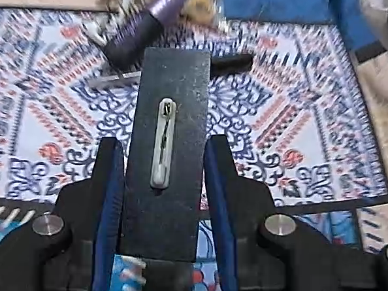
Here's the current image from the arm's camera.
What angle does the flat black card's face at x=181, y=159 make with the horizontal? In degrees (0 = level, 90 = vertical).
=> 9°.
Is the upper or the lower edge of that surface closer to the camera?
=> Lower.
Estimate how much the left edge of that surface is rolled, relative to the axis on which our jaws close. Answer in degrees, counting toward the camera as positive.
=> -1
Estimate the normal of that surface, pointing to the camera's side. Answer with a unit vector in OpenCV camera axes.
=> (0.06, -0.32, -0.94)
